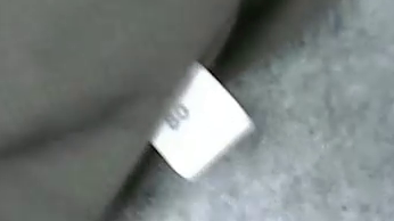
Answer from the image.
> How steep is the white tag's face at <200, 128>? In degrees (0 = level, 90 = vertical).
19°
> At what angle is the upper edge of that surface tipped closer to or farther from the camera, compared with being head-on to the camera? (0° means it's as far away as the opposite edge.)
6° closer
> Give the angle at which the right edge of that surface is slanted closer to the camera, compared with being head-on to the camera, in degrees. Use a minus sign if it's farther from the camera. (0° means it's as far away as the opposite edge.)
4
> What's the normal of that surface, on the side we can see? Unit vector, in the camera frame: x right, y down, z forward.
x=-0.08, y=0.08, z=-0.99
